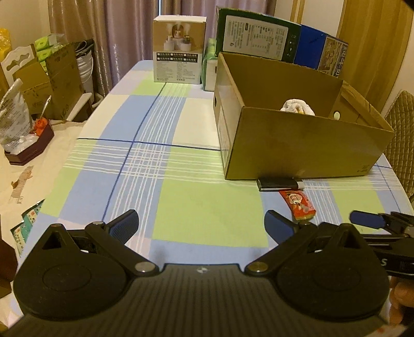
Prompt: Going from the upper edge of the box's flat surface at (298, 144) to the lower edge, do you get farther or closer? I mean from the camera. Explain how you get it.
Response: Normal (right, down, forward): x=0.05, y=0.77, z=-0.63
Result: farther

